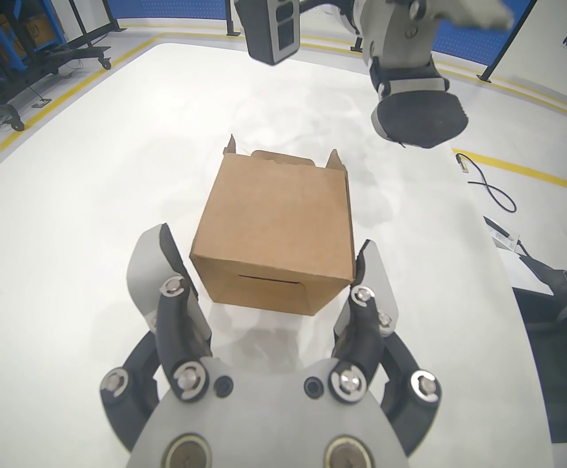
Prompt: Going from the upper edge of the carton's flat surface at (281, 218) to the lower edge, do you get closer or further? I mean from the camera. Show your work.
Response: Normal (right, down, forward): x=0.13, y=-0.58, z=-0.81
Result: Closer.

